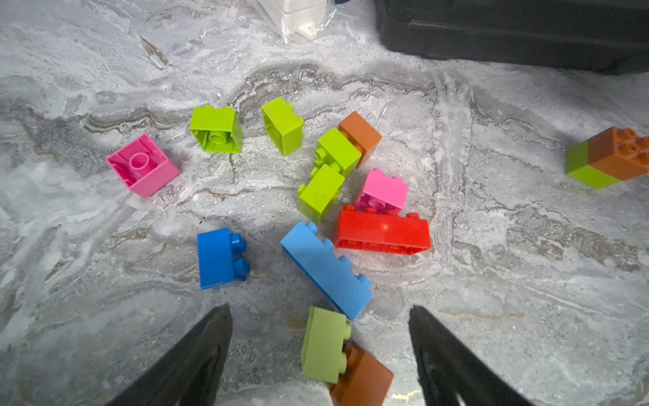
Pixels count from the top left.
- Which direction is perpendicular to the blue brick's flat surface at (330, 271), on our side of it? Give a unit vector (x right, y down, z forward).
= (0.10, -0.31, -0.94)
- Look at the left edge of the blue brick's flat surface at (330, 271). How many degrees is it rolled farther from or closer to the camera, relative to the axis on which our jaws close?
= 5 degrees closer
